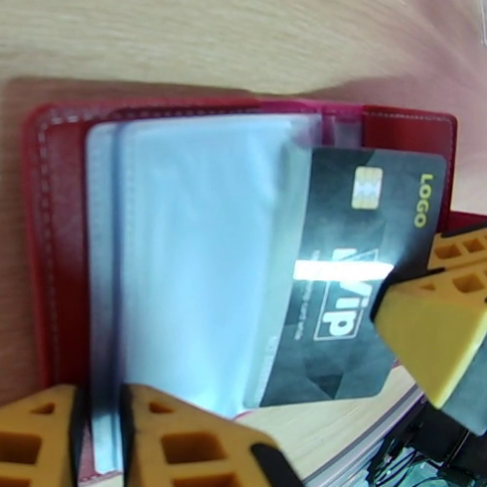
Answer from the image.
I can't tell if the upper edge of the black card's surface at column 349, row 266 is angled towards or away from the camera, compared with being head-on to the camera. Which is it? Towards
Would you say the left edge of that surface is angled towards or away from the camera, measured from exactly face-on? Towards
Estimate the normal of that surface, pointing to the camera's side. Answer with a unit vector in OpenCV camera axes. (0.12, 0.37, -0.92)
